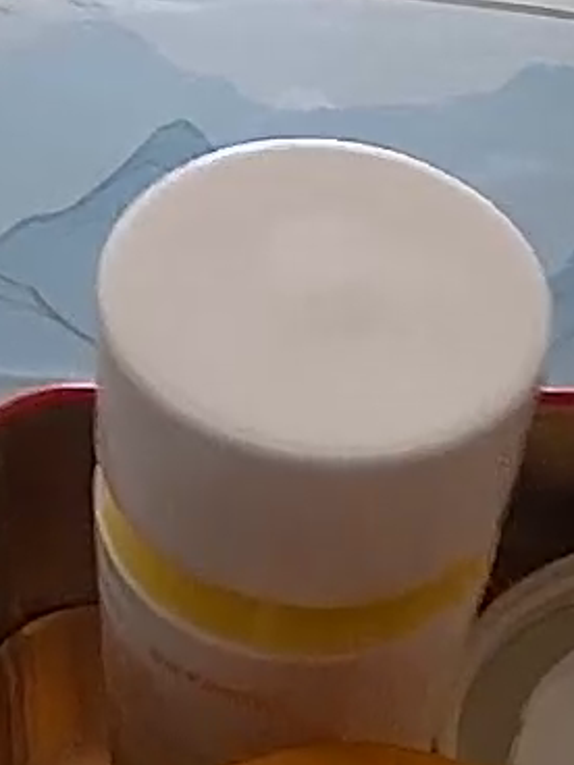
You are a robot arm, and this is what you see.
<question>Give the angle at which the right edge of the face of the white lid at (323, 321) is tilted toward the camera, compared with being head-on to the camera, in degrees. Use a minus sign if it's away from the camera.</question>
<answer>-6</answer>
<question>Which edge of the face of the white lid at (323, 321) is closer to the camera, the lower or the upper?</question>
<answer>Lower</answer>
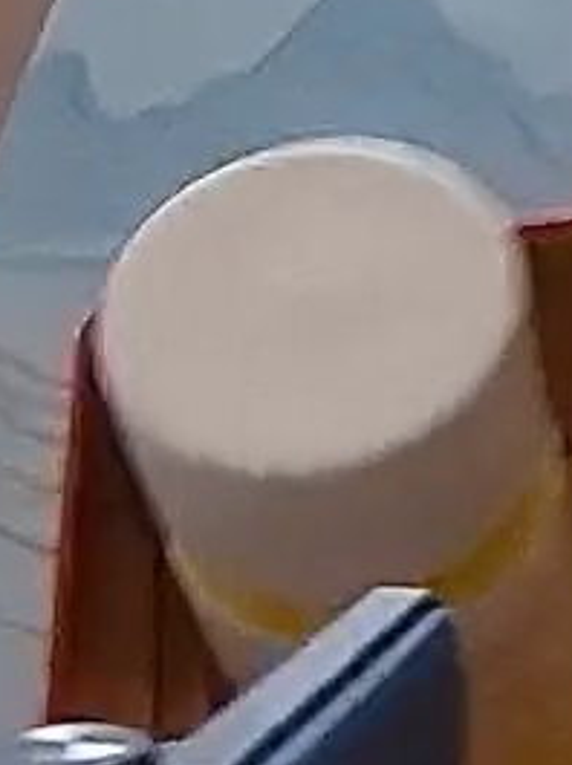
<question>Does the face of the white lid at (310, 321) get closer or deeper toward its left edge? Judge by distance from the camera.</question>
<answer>Deeper</answer>
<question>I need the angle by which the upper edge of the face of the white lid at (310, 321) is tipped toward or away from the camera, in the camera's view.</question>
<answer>40 degrees away</answer>
